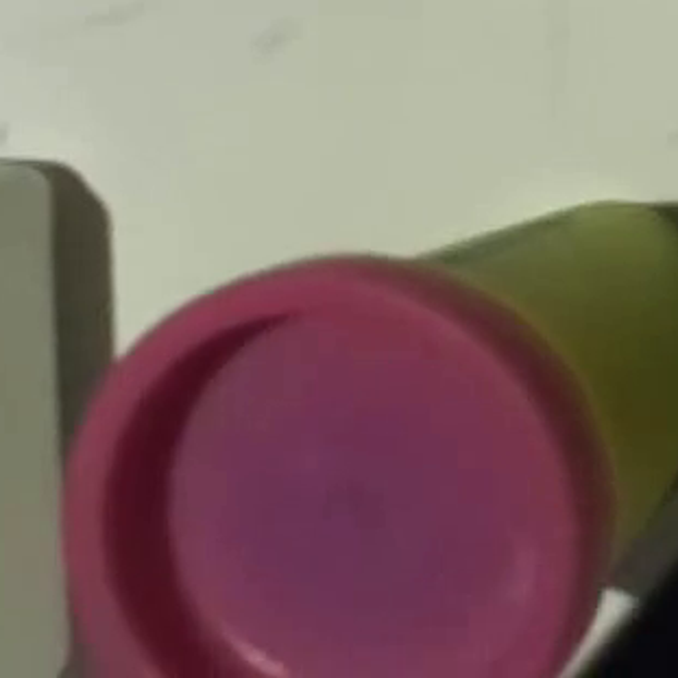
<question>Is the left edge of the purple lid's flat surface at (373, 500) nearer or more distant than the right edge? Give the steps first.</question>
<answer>Normal (right, down, forward): [-0.55, 0.17, -0.82]
Result: More distant.</answer>
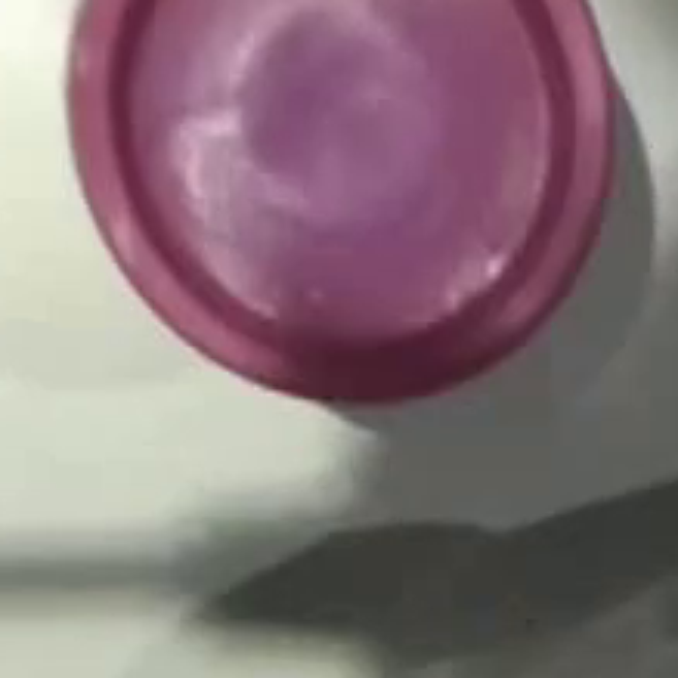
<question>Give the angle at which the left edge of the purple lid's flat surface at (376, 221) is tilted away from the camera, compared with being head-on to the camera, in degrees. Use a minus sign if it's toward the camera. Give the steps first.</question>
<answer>Normal (right, down, forward): [0.05, 0.06, -1.00]
Result: -4</answer>
